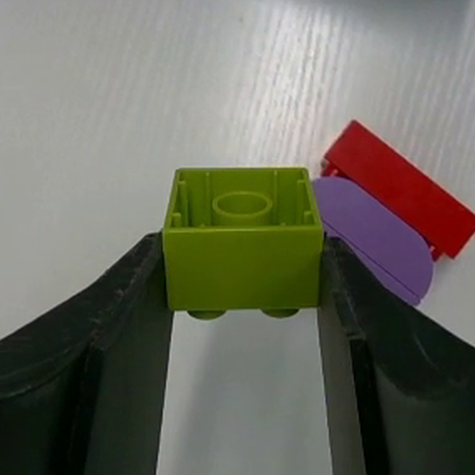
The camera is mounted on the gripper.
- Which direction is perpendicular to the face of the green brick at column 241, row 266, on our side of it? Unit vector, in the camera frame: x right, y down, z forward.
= (-0.05, 0.50, -0.87)
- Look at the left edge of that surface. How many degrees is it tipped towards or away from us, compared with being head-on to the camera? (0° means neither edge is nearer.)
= Away by 3 degrees
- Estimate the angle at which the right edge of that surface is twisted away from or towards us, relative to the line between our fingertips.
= Towards by 1 degree
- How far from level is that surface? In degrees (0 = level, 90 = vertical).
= 28 degrees
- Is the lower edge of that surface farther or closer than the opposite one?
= Farther
